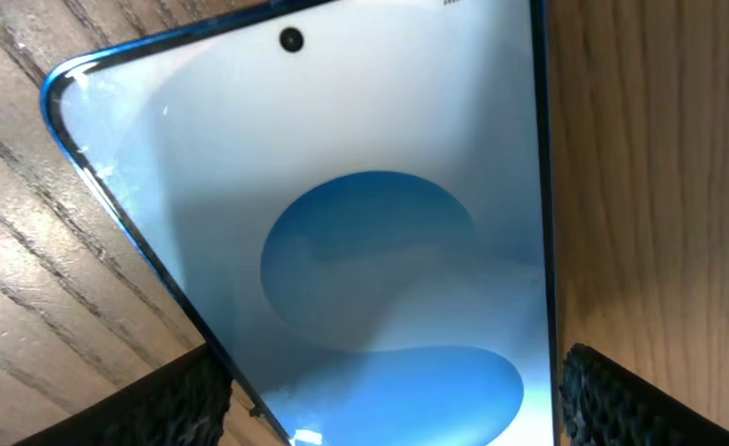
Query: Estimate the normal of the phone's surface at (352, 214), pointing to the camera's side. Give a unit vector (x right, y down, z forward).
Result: x=0.07, y=0.46, z=-0.89
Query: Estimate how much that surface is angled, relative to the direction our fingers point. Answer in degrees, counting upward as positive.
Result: -2
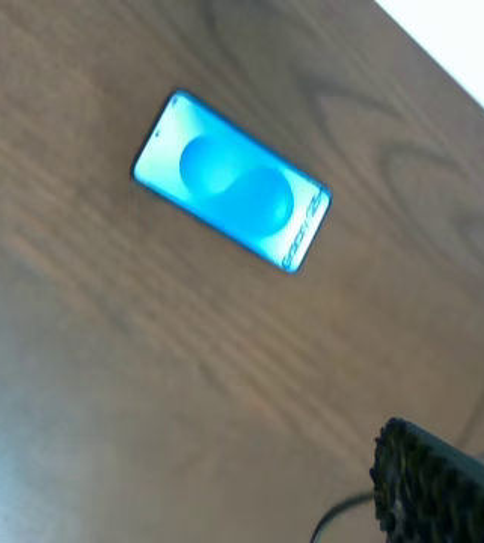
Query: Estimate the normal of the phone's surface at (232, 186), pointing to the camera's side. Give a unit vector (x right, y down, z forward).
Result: x=0.44, y=0.07, z=-0.90
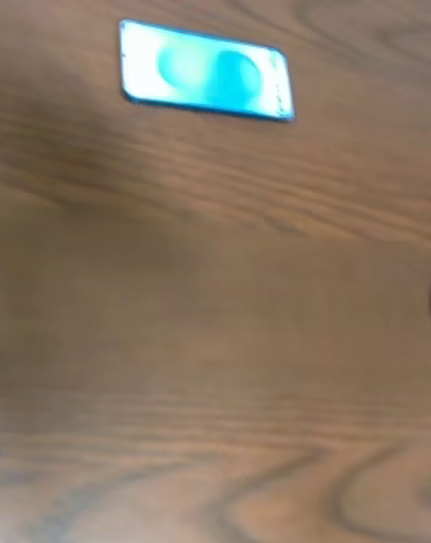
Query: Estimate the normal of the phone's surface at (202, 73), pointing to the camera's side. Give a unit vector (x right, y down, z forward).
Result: x=0.35, y=-0.23, z=-0.91
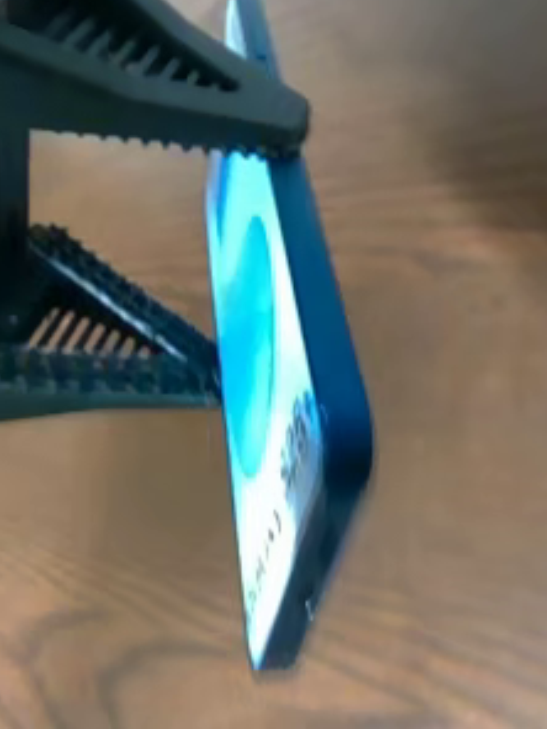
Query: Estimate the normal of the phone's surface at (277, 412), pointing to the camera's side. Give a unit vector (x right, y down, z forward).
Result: x=-0.98, y=-0.02, z=-0.21
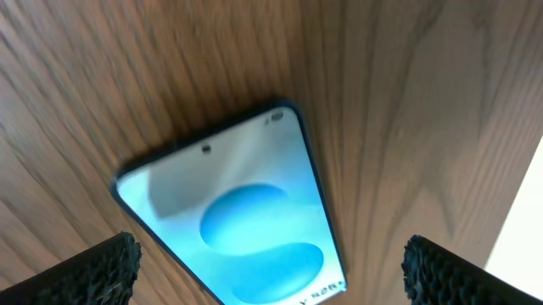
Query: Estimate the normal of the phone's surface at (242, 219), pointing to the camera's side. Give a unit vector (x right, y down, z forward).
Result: x=0.29, y=0.51, z=-0.81
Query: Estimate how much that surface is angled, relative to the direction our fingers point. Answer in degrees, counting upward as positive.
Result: -6
